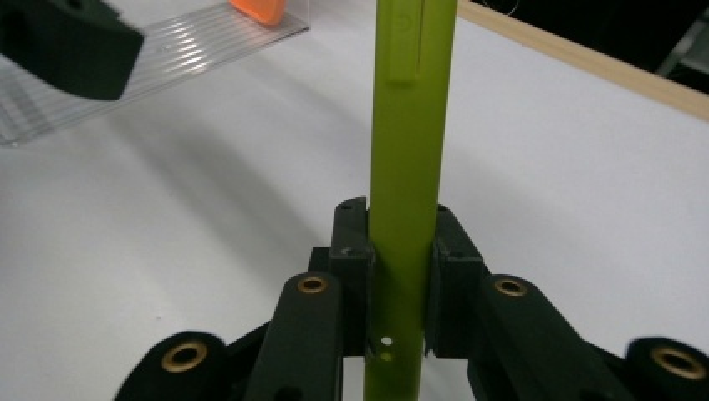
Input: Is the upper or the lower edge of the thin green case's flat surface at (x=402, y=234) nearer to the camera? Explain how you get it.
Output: Normal (right, down, forward): x=-0.05, y=0.26, z=-0.97
Result: the upper edge
